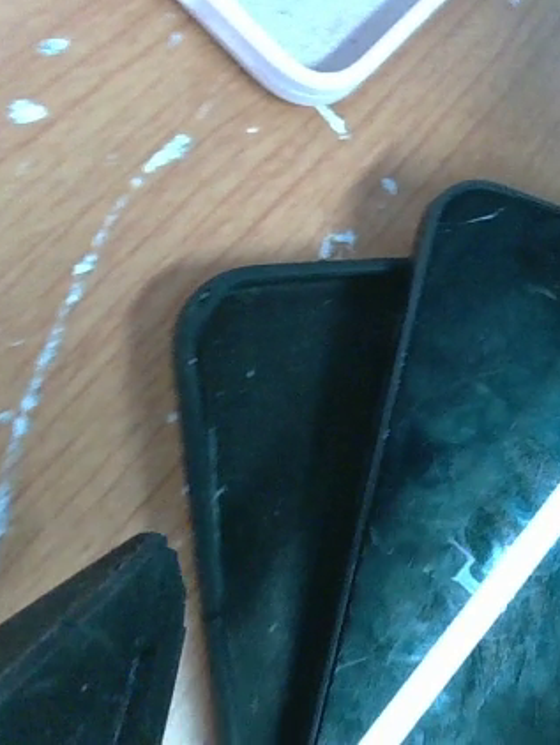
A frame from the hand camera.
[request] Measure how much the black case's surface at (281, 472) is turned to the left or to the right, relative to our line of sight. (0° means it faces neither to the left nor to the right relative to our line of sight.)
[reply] To the right by 17 degrees
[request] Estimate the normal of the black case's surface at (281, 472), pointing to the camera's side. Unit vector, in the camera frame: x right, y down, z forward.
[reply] (0.29, -0.04, -0.96)
